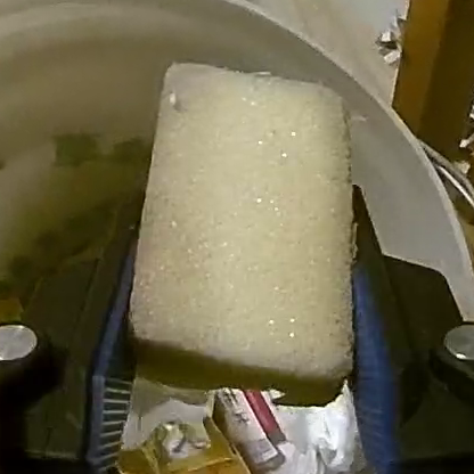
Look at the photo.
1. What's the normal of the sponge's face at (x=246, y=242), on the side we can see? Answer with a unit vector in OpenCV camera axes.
[0.07, -0.41, -0.91]
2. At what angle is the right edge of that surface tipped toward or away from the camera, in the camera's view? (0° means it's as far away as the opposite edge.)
5 degrees away
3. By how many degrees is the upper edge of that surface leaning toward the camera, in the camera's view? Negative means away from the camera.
-24
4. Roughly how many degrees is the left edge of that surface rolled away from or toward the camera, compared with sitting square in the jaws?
4 degrees toward
